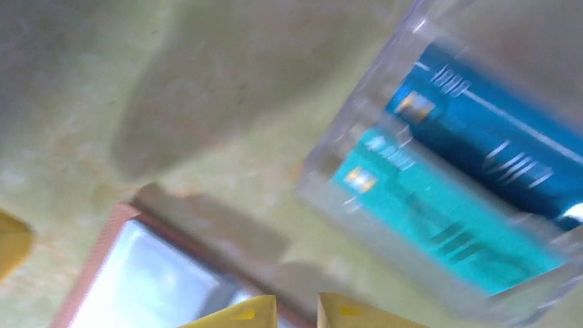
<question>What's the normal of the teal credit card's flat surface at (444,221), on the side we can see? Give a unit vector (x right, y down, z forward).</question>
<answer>(-0.52, 0.53, -0.67)</answer>
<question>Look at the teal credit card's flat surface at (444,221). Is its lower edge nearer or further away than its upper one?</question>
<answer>further away</answer>
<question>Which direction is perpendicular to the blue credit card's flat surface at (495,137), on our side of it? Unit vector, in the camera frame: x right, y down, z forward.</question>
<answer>(-0.50, 0.50, -0.71)</answer>
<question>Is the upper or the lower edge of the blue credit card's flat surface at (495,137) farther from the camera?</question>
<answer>lower</answer>
